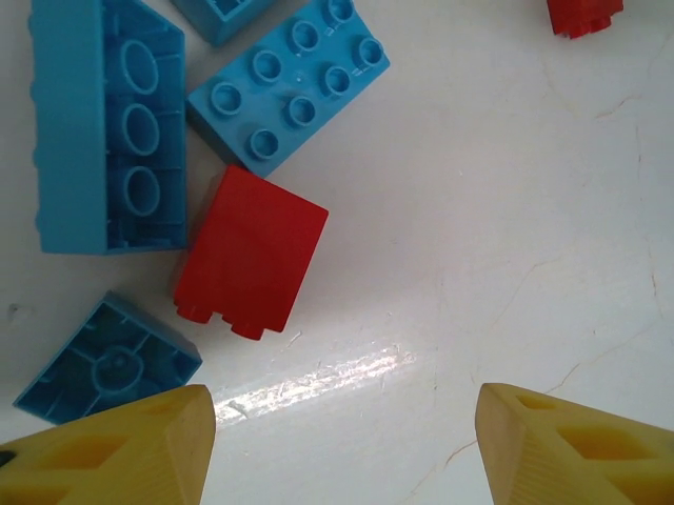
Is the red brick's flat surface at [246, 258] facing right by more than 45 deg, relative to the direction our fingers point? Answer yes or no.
No
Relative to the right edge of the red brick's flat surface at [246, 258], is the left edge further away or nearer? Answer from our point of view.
Nearer
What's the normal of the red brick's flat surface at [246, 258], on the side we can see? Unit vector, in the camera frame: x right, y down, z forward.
x=0.42, y=0.06, z=-0.91
